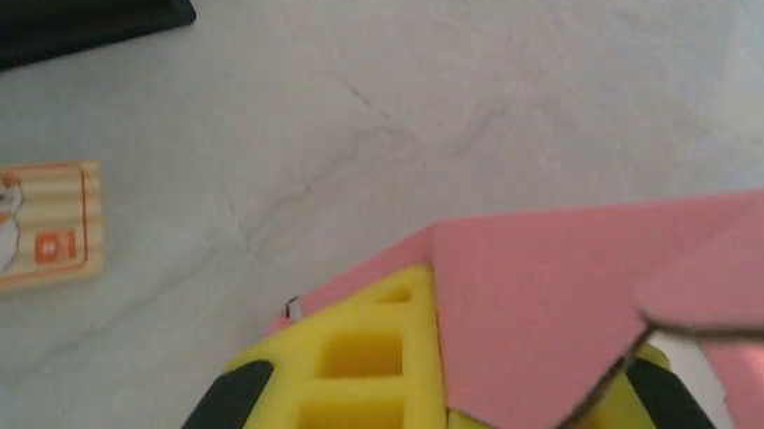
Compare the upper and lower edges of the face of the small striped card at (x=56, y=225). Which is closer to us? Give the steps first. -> Normal (right, down, forward): [0.44, -0.21, -0.88]
Result: Lower
